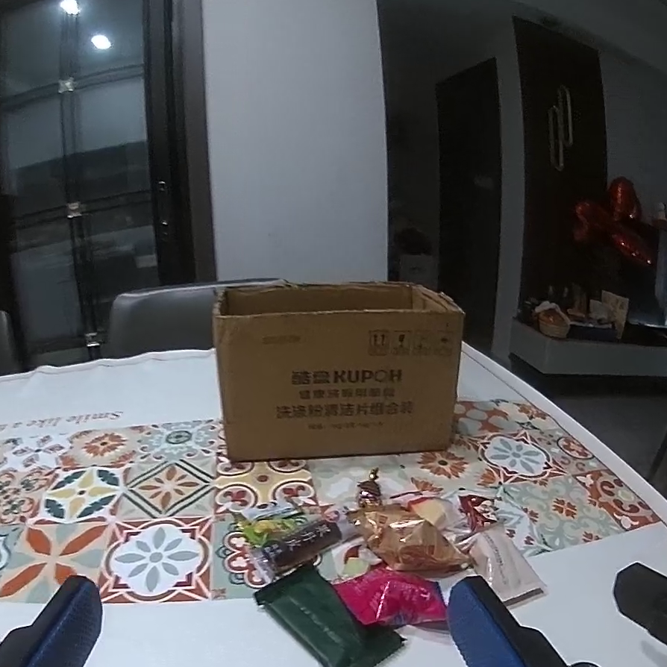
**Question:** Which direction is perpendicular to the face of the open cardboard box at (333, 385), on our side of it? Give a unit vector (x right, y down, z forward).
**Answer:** x=0.15, y=0.30, z=-0.94

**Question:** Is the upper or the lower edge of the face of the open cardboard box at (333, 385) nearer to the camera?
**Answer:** upper

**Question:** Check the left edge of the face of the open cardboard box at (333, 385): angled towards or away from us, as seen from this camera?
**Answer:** towards

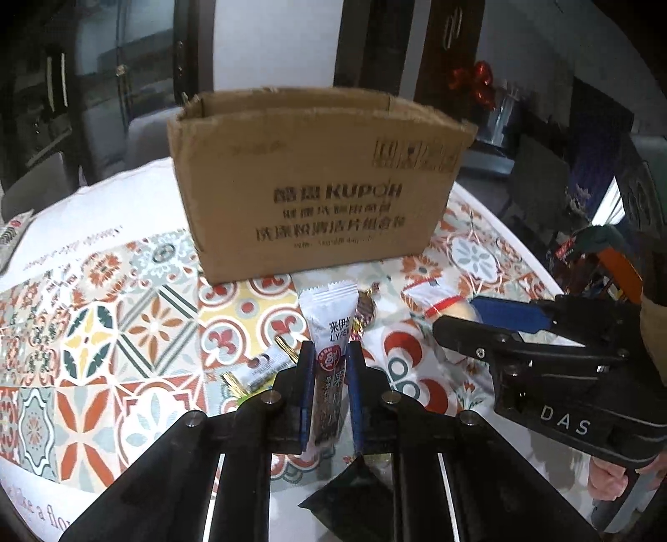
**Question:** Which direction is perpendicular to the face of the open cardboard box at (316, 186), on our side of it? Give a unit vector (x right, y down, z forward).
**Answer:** x=0.29, y=0.74, z=-0.61

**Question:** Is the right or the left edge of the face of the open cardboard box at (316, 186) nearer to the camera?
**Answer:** left

